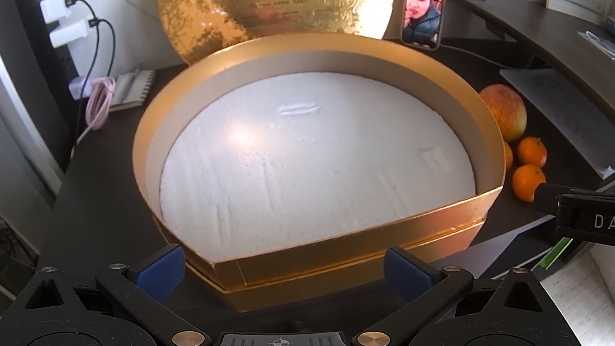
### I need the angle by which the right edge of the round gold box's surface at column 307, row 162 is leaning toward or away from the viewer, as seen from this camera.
Toward by 1°

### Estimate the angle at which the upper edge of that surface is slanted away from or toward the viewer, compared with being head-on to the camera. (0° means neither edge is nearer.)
Away by 44°

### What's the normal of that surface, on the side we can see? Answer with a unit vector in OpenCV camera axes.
[-0.01, -0.67, -0.75]

